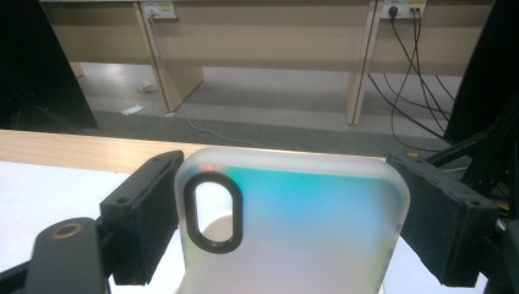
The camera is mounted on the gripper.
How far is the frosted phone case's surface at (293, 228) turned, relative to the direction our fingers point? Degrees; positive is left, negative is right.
3
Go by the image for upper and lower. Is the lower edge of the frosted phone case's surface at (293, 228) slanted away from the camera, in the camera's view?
yes
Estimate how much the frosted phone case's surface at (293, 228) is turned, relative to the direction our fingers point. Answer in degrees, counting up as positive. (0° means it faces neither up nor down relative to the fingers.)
-3
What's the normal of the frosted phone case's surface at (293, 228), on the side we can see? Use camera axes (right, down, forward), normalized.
x=-0.06, y=0.36, z=-0.93
